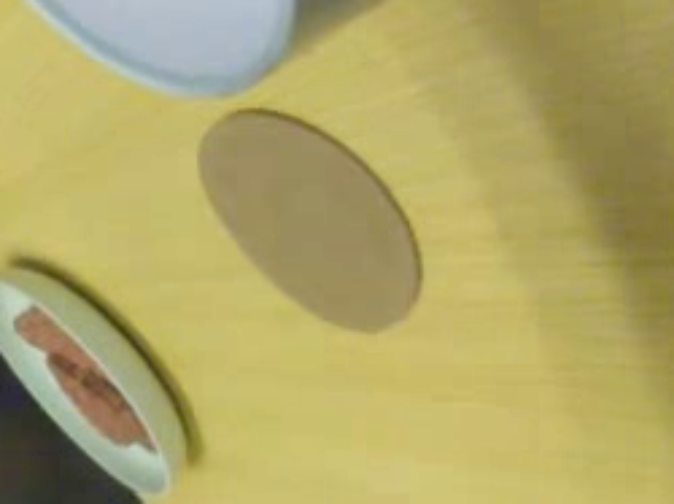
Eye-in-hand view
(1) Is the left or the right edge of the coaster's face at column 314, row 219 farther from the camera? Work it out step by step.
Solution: Normal (right, down, forward): (-0.64, 0.57, -0.52)
Result: left
